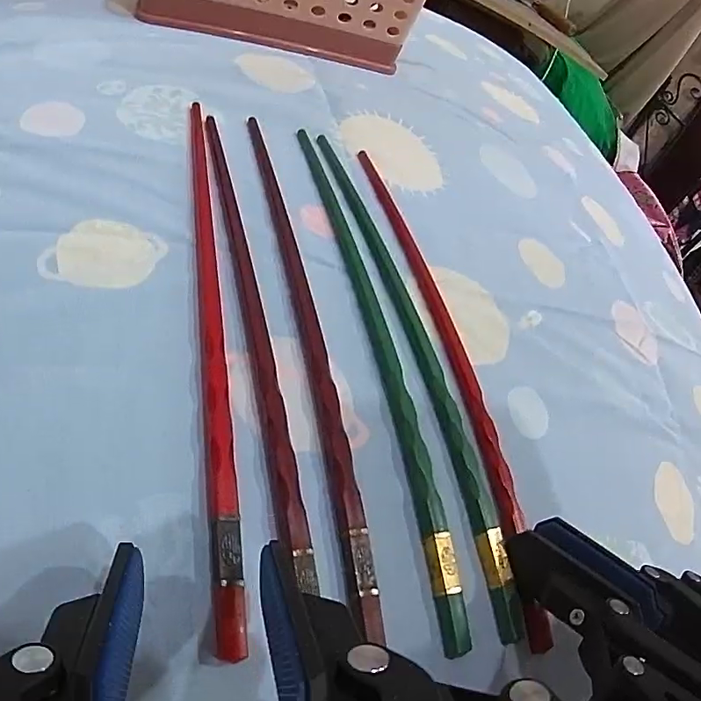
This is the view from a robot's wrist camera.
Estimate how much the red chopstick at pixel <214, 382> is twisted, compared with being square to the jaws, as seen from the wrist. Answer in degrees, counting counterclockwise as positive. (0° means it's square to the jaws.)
3

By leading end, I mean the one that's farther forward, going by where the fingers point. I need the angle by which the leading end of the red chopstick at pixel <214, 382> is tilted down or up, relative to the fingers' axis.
49° up.

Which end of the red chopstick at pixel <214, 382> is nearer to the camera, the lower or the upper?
Lower.

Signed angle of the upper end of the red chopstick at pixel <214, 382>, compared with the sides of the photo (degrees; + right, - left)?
-4

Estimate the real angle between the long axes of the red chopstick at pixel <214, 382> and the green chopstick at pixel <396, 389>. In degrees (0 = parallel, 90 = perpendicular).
4°.

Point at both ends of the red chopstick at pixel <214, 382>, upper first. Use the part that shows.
<194, 103> and <231, 662>

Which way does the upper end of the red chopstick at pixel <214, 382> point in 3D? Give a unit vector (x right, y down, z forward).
x=-0.18, y=-0.84, z=0.51

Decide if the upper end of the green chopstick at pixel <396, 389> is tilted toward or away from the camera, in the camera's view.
Away.

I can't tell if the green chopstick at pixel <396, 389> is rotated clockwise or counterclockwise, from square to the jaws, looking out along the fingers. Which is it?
Counterclockwise.

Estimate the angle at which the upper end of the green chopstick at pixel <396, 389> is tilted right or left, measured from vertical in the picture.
17° left.

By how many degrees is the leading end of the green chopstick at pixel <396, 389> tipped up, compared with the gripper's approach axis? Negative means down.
49

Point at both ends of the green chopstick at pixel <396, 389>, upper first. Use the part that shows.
<300, 131> and <458, 656>

